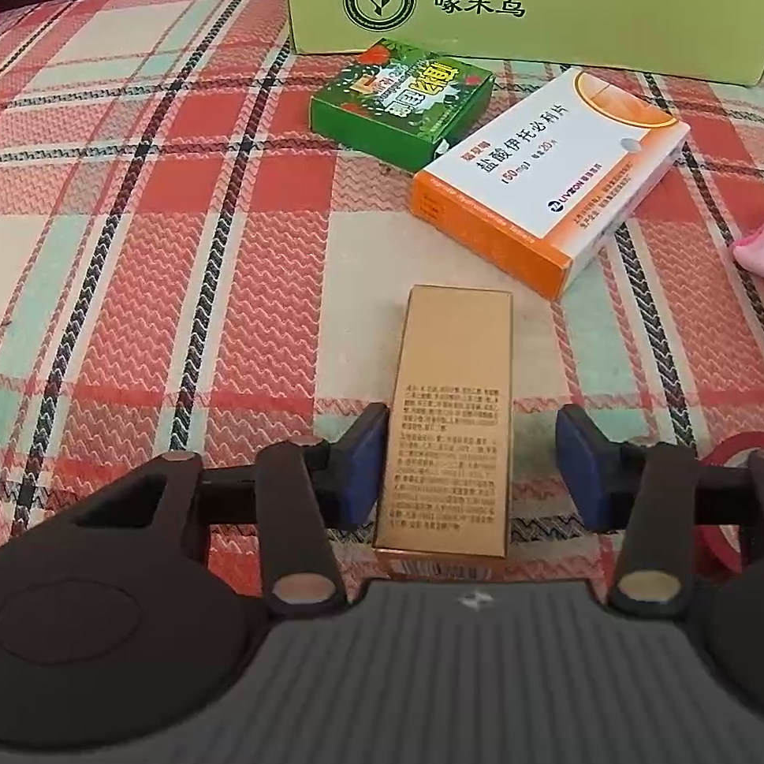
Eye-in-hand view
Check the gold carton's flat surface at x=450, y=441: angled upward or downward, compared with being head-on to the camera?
Up.
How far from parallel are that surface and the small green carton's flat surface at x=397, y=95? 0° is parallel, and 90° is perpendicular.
6°.
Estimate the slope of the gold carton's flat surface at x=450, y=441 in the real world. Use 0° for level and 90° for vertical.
5°.
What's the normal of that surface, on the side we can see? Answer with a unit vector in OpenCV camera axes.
x=-0.11, y=-0.51, z=-0.85
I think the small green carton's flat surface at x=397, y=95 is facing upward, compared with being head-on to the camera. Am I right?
Yes.
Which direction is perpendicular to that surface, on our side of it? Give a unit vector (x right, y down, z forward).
x=-0.03, y=-0.45, z=-0.89
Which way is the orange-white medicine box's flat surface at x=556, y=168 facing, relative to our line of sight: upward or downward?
Up.
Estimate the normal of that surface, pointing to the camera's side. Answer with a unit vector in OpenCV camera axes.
x=-0.04, y=-0.47, z=-0.88
